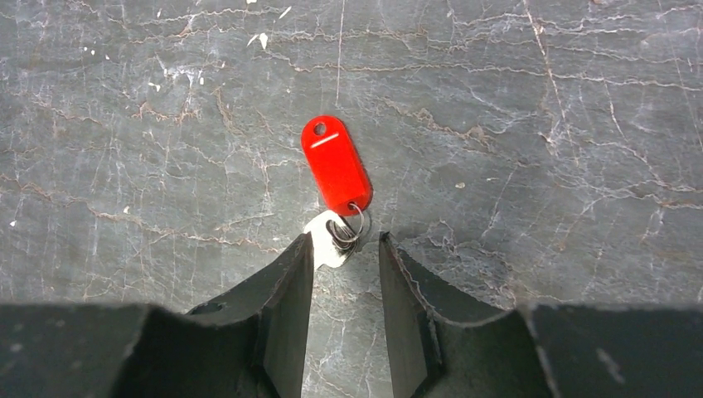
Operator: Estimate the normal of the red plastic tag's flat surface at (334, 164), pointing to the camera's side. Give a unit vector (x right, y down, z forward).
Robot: (-0.25, -0.08, -0.97)
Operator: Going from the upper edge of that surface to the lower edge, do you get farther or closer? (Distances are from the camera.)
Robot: closer
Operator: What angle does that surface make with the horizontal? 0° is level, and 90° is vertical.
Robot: 5°
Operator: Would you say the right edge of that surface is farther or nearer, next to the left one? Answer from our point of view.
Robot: nearer
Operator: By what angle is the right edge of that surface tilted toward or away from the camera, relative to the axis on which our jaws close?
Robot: 15° toward
